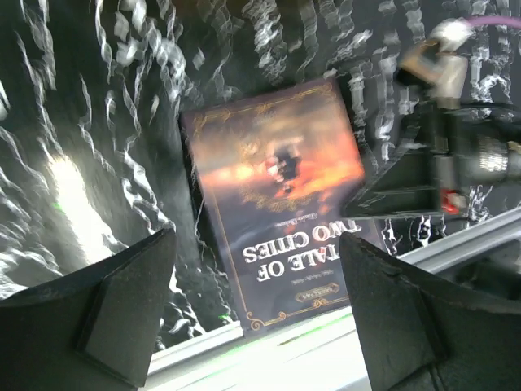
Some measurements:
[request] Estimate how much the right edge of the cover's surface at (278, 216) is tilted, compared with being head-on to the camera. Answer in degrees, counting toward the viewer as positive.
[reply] -5
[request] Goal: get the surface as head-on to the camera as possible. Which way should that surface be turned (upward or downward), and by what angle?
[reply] 0 deg
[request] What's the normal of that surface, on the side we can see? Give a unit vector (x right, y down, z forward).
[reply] [0.03, -0.07, -1.00]
